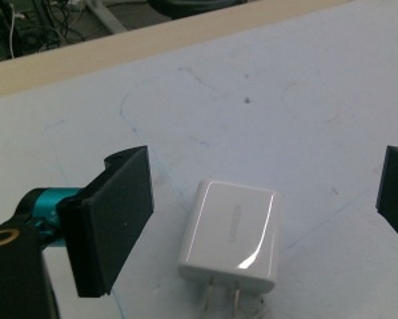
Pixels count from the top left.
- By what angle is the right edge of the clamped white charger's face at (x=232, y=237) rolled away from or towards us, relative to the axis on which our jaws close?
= Away from us by 5°
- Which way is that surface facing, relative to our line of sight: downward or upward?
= Upward
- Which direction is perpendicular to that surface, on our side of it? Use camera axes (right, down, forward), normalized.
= (-0.02, -0.63, -0.77)
